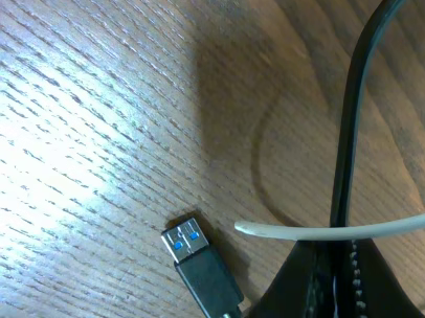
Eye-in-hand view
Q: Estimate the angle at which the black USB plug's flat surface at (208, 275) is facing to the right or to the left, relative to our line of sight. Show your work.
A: Normal (right, down, forward): (0.21, 0.07, -0.98)
Result: 14 degrees right.
